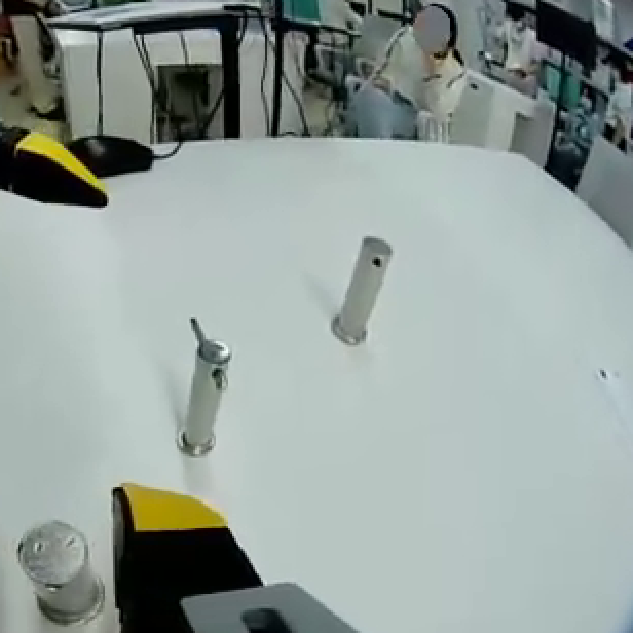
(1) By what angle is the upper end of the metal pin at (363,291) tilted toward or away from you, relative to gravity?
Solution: 1° toward me
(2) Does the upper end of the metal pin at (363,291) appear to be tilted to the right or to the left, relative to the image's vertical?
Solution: to the right
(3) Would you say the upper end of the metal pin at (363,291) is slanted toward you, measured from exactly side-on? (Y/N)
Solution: Y
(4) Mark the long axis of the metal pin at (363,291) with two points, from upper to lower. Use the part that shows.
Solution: (380,239) and (343,341)
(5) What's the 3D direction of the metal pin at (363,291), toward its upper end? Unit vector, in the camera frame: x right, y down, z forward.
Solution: [0.27, -0.74, -0.62]
